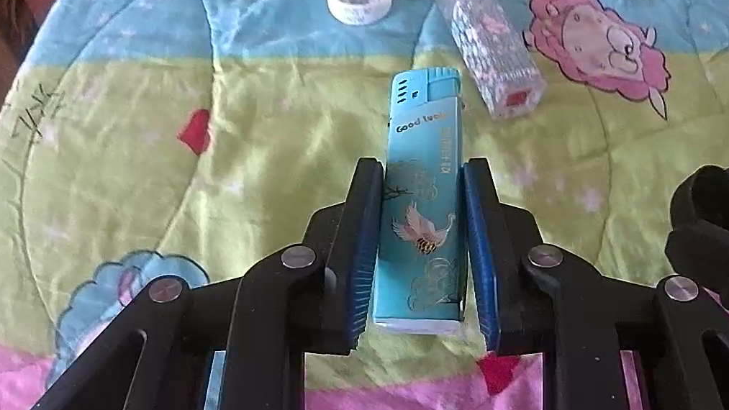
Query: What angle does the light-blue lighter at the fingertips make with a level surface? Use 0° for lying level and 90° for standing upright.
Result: 4°
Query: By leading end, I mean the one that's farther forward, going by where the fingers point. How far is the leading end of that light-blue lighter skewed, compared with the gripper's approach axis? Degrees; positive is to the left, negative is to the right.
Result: -3
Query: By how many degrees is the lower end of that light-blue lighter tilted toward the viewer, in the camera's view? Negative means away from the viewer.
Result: 22
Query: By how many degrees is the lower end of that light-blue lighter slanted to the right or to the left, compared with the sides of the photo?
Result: left by 3°
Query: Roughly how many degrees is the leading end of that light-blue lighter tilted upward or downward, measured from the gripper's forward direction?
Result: up by 36°
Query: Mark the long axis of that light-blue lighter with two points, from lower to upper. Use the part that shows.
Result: x=415, y=333 and x=427, y=66
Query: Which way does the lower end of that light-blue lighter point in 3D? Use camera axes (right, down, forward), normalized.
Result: [-0.10, 0.94, -0.32]
